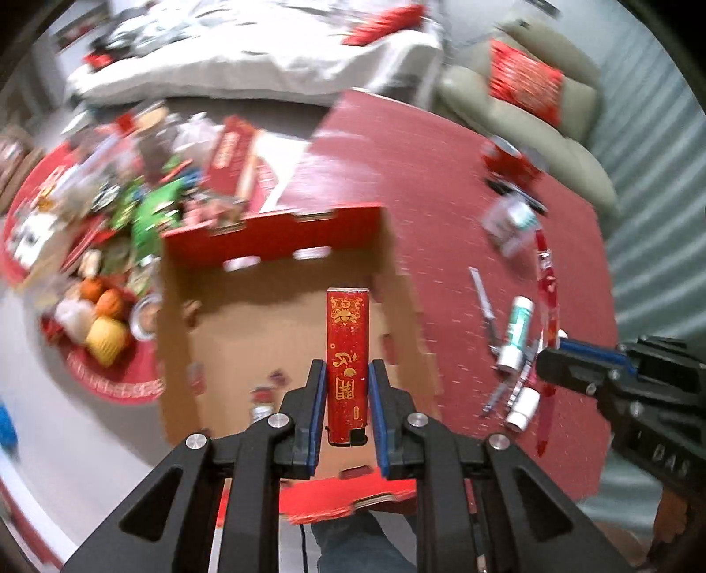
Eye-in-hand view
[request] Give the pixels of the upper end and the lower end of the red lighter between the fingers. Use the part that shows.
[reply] x=346, y=287 and x=350, y=447
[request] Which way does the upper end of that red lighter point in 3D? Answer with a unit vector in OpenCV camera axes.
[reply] [-0.03, -1.00, 0.04]
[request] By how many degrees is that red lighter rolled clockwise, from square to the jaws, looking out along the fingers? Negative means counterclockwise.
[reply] -2
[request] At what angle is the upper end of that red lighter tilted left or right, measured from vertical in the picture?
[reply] Left by 2°
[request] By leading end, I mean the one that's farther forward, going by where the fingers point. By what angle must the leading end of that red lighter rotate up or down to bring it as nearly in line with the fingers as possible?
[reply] Turn it down by 75°
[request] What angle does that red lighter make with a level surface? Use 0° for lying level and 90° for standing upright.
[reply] 19°
